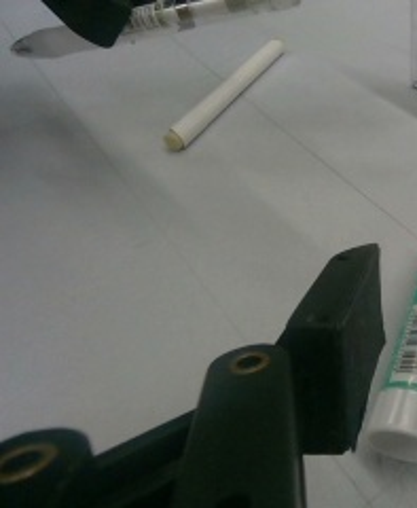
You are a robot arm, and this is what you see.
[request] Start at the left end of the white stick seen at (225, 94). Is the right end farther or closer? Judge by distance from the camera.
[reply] Farther
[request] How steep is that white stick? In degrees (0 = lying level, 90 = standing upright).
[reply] 0 deg
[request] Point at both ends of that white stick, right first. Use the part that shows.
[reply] (281, 42) and (168, 147)
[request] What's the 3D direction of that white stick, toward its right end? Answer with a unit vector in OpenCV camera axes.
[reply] [0.46, -0.70, 0.54]
